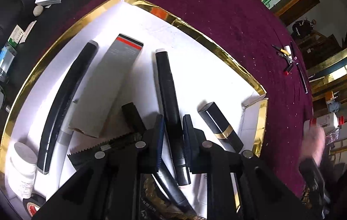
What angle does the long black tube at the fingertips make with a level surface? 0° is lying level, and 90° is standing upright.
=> 0°
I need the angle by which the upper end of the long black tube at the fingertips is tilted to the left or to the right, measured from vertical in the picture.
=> Left by 9°
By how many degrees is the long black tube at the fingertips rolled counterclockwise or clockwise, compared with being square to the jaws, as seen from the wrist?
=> CCW by 11°
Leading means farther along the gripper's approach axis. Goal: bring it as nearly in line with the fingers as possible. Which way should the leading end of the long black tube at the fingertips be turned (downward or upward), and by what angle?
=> Turn it down by 59°
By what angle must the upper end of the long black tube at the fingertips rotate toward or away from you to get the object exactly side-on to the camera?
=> 0°
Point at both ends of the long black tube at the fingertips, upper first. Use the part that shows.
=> (161, 51) and (183, 185)
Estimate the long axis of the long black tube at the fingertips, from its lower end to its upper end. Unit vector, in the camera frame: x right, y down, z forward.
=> [-0.16, -0.98, 0.07]
